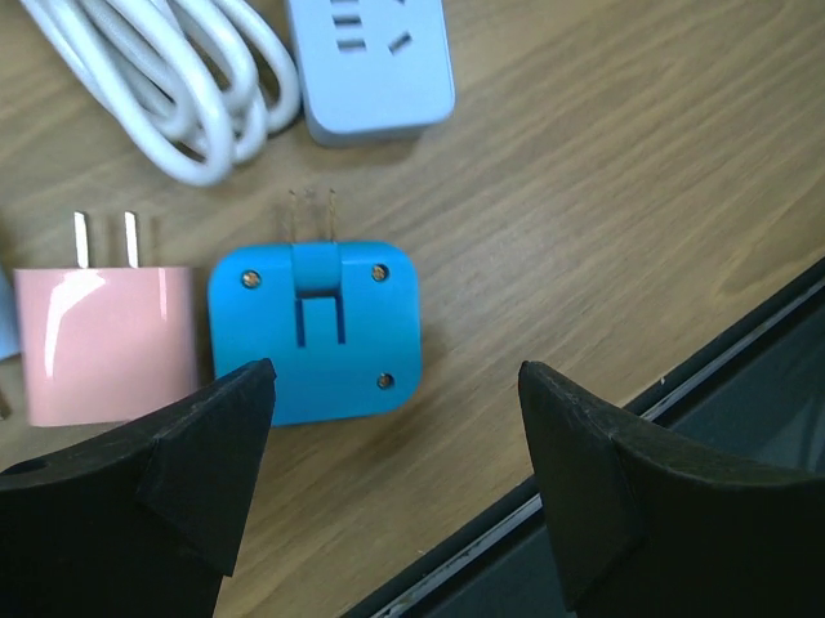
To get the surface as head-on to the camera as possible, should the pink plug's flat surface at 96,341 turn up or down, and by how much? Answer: turn it up by 10°
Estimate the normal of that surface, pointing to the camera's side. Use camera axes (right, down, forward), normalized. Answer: [0.33, 0.11, -0.94]
